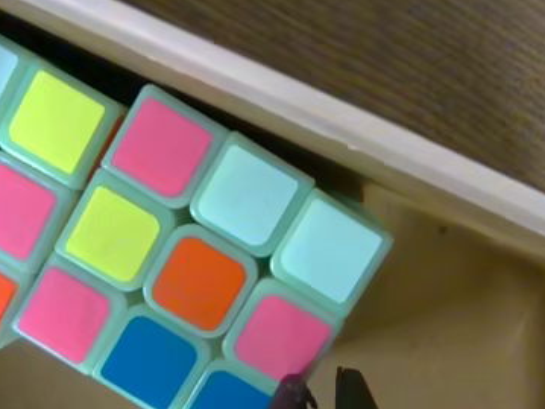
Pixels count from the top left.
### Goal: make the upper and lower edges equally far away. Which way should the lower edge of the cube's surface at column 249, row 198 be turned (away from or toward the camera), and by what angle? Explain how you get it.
Normal (right, down, forward): [-0.07, 0.04, -1.00]
Result: Turn it 2 degrees toward the camera

